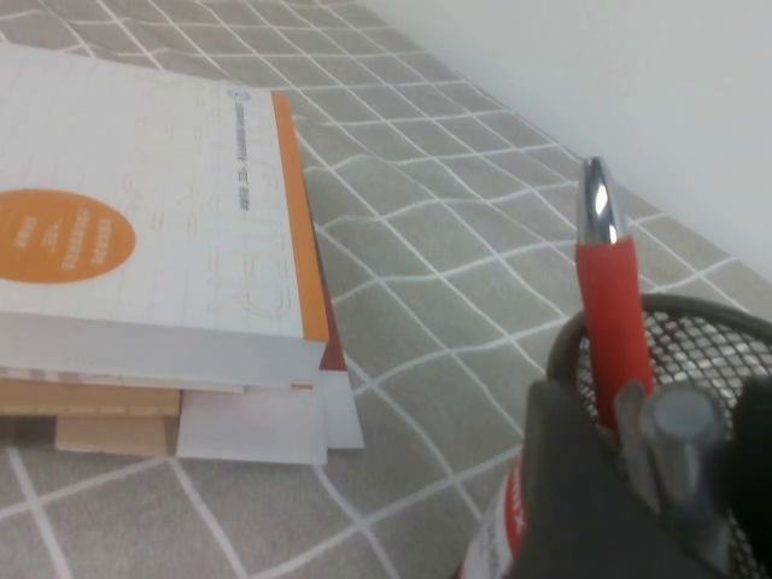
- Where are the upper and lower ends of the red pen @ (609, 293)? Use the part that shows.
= (591, 158) and (630, 430)
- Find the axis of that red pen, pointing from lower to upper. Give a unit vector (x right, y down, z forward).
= x=-0.09, y=-0.98, z=0.16
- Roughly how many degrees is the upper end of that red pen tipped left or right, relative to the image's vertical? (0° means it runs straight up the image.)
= 8 degrees left
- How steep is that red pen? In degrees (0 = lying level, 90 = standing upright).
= 40 degrees
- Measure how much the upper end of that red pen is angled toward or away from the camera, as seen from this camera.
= 7 degrees away from the camera
